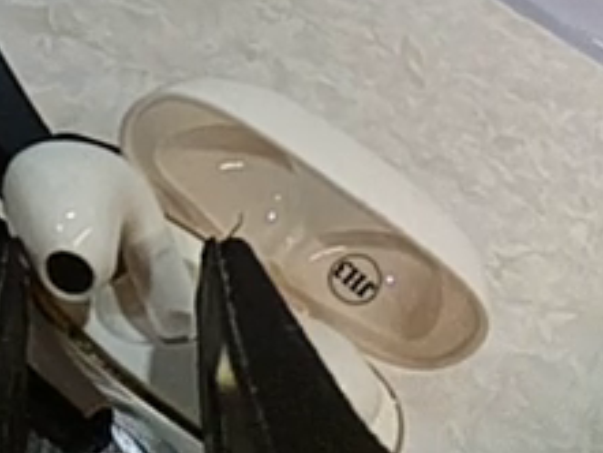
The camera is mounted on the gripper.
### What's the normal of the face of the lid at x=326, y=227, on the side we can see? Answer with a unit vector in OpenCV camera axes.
[-0.36, 0.61, -0.71]

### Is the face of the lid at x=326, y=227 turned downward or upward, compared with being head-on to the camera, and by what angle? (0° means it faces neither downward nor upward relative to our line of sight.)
41 degrees downward

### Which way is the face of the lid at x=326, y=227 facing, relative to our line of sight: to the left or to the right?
to the left

